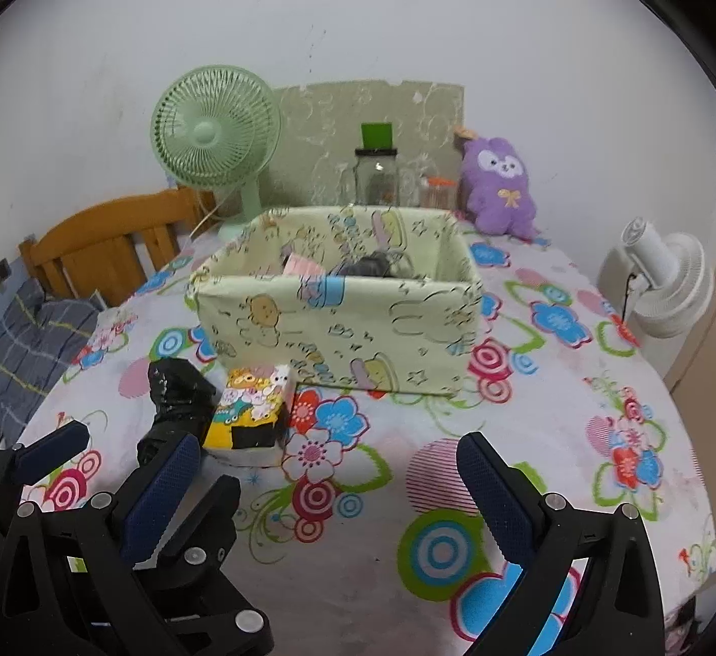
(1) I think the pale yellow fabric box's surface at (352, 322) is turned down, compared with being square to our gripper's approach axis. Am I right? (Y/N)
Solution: Y
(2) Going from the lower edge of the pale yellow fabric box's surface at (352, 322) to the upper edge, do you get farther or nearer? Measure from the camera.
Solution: Nearer.
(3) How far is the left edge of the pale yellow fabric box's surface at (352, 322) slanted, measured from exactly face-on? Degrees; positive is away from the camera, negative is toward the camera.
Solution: 8
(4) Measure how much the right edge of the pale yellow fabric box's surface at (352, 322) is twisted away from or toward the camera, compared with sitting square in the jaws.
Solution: Toward by 10°.
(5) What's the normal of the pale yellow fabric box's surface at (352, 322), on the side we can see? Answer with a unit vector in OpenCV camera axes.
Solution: x=-0.10, y=0.63, z=-0.77
